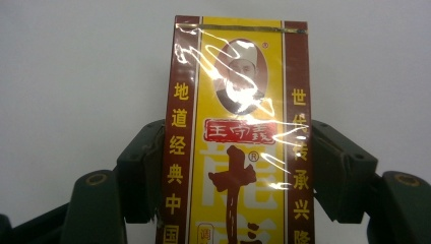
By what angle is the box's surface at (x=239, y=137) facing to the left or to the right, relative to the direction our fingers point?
1 degree left

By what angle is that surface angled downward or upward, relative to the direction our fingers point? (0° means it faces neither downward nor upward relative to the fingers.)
28 degrees up

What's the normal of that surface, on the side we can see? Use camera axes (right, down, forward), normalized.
x=-0.01, y=-0.18, z=-0.98

